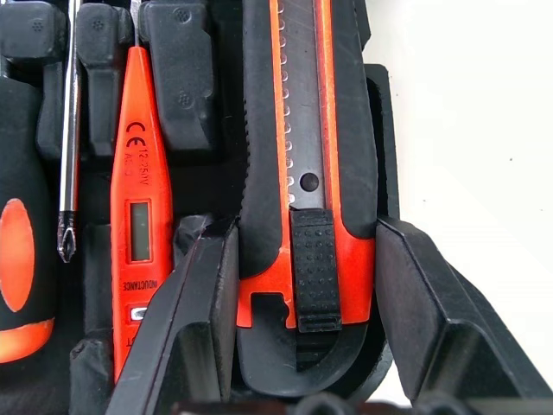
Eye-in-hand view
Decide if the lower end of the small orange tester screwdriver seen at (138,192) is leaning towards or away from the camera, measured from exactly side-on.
Towards the camera.

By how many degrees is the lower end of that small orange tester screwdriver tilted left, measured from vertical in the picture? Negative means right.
1

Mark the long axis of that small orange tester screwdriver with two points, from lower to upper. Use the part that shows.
(136,377) and (143,1)

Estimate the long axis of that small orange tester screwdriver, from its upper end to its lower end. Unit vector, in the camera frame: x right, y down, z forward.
x=0.05, y=0.98, z=-0.17

